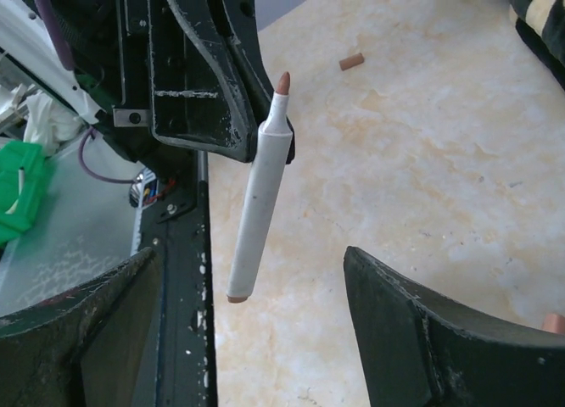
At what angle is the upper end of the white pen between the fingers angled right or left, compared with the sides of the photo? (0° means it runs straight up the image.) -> right by 12 deg
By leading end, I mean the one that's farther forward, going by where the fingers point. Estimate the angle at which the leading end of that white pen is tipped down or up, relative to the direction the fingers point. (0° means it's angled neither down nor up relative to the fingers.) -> up by 71 deg
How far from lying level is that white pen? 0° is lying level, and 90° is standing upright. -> 43 deg
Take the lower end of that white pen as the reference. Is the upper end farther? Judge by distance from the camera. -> no
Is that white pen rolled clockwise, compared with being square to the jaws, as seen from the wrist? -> yes
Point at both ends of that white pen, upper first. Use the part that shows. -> (287,72) and (238,304)
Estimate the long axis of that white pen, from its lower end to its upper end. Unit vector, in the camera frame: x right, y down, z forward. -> x=0.21, y=-0.85, z=-0.48
